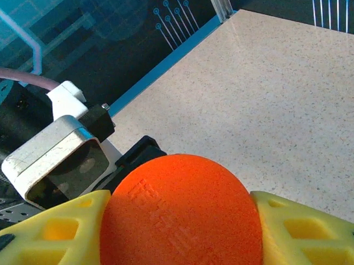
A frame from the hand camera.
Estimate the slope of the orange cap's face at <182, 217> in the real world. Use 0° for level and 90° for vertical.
27 deg
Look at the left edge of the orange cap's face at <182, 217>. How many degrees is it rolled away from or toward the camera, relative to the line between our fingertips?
1 deg away from the camera
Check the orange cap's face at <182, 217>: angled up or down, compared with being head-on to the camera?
up
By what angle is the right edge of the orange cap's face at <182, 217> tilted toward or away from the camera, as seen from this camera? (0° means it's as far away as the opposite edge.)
1 deg toward the camera
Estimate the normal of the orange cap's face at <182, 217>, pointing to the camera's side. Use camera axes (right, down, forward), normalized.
(-0.04, -0.49, -0.87)
